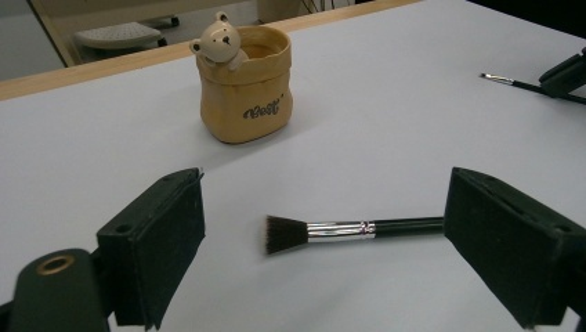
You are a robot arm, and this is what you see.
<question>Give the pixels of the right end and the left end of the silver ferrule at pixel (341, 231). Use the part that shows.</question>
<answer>(375, 229) and (307, 233)</answer>
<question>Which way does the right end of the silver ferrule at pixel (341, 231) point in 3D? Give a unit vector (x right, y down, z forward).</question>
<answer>[1.00, -0.05, 0.04]</answer>
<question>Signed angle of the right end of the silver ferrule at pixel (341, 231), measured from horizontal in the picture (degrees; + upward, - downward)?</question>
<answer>3</answer>
